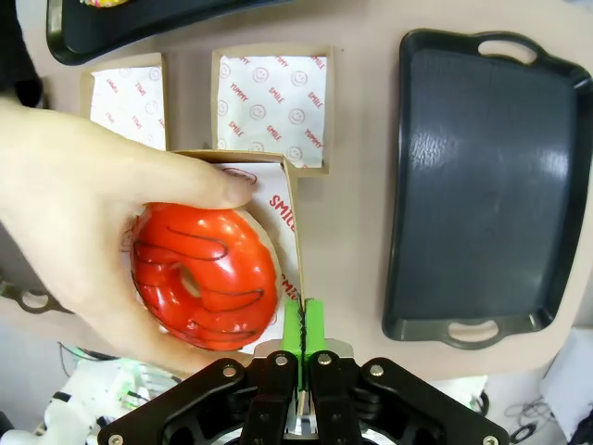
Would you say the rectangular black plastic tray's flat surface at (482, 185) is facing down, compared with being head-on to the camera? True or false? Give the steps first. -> Normal (right, down, forward): [-0.08, 0.30, -0.95]
Result: true
